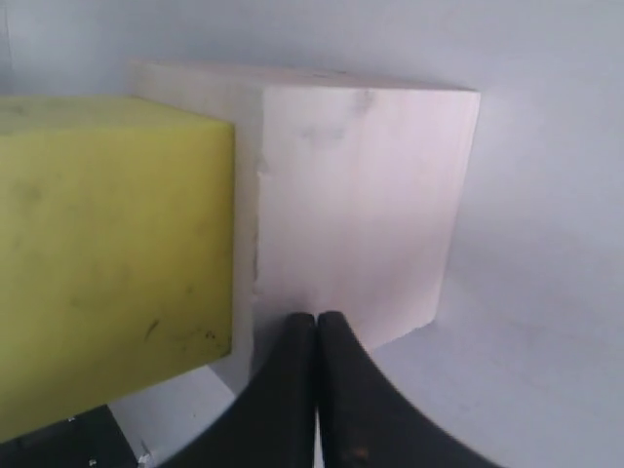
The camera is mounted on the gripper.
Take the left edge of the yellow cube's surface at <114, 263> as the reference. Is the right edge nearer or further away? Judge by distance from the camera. Further away
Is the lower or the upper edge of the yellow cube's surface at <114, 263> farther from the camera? Lower
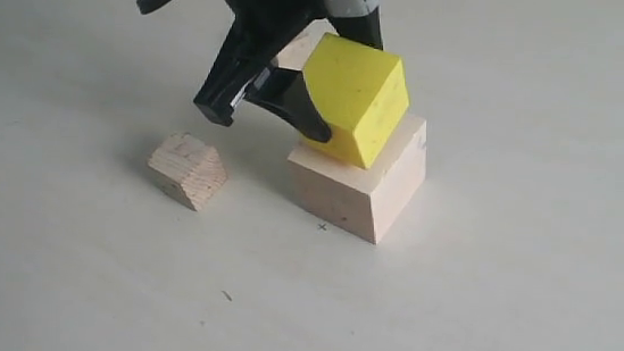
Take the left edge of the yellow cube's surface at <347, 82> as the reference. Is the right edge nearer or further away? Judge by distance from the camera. Nearer
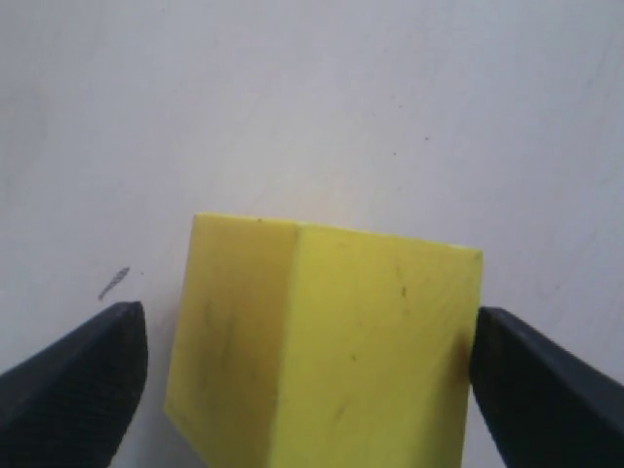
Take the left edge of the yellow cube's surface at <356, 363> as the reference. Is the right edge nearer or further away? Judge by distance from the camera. Further away
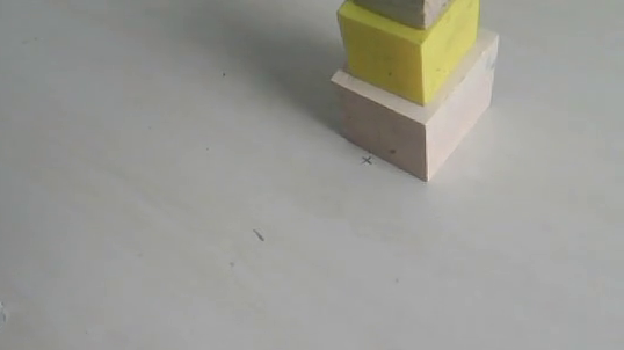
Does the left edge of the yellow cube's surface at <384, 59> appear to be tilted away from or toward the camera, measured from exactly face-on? Away
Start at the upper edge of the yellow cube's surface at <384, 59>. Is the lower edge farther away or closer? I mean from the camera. Farther away
